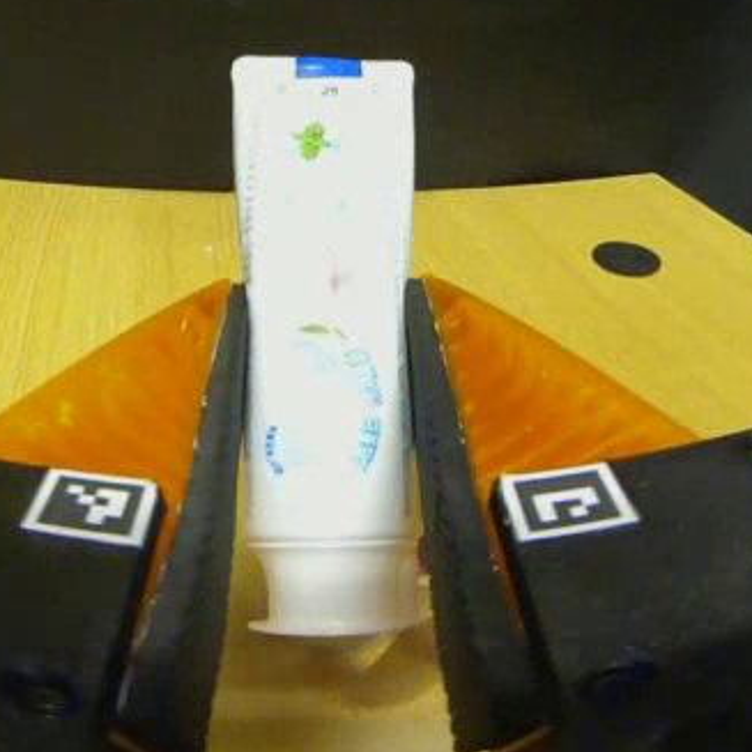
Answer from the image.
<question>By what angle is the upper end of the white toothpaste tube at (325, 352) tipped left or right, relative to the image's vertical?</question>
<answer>0°.</answer>
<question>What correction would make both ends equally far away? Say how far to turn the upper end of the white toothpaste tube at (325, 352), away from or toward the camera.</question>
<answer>Turn it 2° away from the camera.</answer>
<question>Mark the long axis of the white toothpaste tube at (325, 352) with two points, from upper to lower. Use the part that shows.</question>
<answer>(325, 55) and (326, 637)</answer>
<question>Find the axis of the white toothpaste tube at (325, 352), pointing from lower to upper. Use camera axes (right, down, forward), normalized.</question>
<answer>(-0.02, -1.00, -0.07)</answer>
